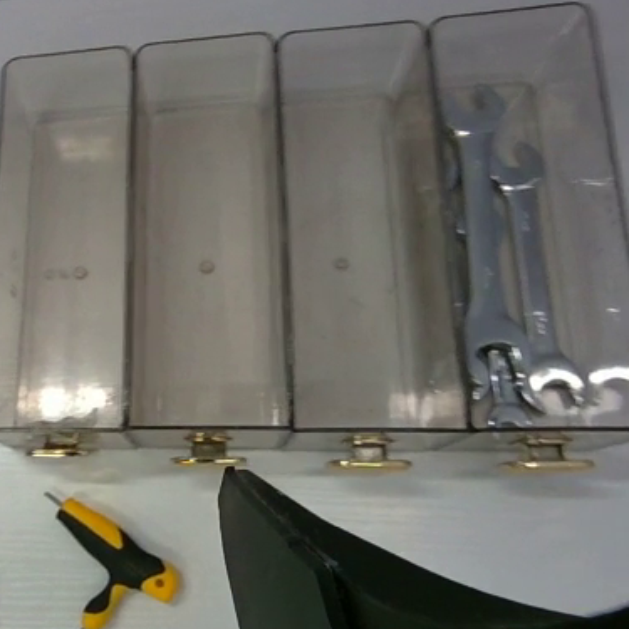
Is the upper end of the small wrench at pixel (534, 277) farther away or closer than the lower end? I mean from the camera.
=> Farther away.
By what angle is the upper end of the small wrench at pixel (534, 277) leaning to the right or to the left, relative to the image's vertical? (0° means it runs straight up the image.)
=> To the left by 9°.
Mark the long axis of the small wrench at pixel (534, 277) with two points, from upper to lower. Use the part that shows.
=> (512, 145) and (555, 407)
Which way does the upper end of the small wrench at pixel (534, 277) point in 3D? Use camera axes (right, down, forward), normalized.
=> (-0.08, -0.94, 0.34)
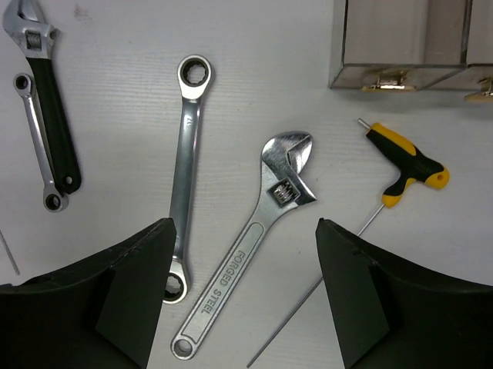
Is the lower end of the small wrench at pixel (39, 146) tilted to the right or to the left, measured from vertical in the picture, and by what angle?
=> To the right by 14°.
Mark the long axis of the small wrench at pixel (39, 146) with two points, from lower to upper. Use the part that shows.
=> (56, 212) and (21, 74)
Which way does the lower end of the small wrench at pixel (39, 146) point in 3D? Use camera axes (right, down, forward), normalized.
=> (0.23, 0.97, 0.04)
